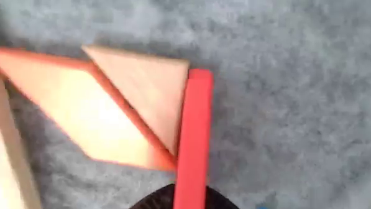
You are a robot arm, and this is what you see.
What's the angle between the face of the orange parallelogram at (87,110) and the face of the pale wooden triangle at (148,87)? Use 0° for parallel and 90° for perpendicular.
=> 3°
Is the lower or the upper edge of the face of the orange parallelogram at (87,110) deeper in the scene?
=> the lower edge
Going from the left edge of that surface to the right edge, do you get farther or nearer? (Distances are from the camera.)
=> nearer
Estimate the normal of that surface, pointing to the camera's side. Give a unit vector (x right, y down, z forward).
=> (-0.11, 0.34, -0.93)
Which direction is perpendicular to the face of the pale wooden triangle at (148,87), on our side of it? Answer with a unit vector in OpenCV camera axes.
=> (-0.10, 0.29, -0.95)
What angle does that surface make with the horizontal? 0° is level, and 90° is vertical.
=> 1°
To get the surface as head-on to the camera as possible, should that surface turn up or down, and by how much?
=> turn it 14° up
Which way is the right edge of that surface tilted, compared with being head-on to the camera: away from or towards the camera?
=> towards the camera
